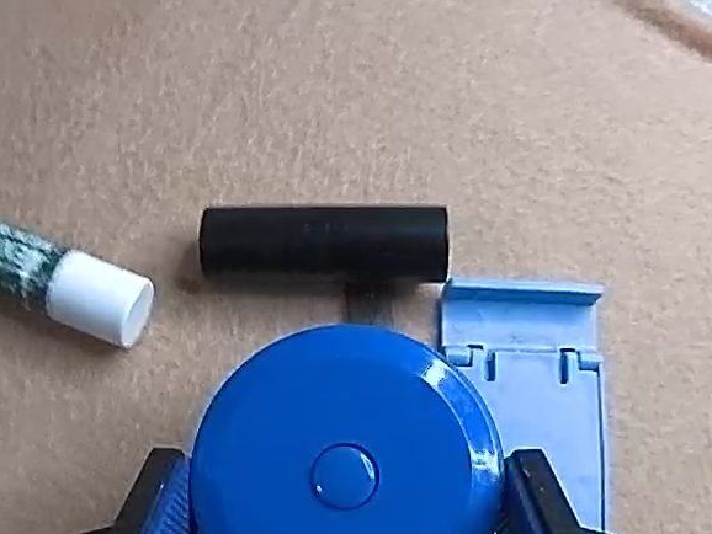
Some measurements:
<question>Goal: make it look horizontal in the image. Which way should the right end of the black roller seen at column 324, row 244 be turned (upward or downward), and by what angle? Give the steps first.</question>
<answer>Ends: right column 449, row 247; left column 198, row 242
Result: Turn it 1° up.</answer>
